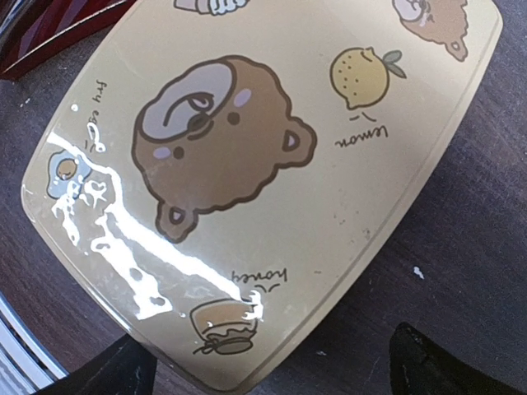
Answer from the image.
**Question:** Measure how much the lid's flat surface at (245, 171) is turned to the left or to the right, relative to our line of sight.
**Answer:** 8 deg left

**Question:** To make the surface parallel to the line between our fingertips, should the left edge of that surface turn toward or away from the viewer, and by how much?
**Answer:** turn it 3 deg toward the viewer

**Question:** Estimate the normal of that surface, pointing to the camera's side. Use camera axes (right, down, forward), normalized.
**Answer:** (-0.08, -0.03, -1.00)

